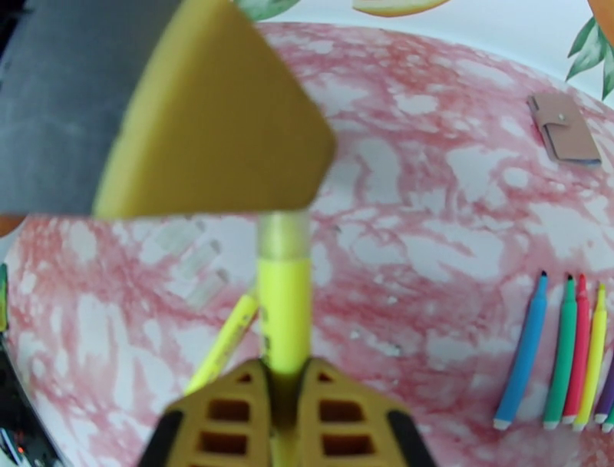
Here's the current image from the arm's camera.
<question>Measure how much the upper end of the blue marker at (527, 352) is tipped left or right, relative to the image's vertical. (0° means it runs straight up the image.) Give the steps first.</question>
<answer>Ends: upper (544, 271); lower (499, 429)
Result: Right by 16 degrees.</answer>
